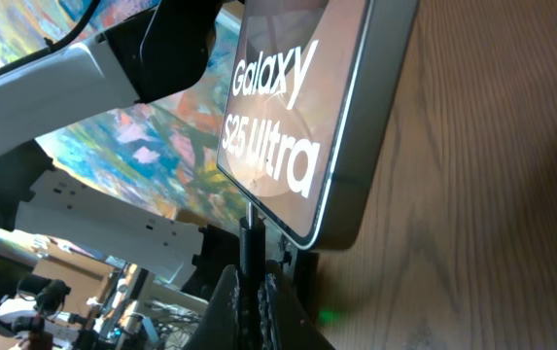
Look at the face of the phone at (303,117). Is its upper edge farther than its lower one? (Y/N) Y
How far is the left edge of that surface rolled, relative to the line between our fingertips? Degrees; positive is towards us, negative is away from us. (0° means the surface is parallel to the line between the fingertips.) -70
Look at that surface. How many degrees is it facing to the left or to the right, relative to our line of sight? Left by 63°
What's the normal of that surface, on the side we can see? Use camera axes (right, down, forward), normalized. [-0.90, -0.15, -0.41]
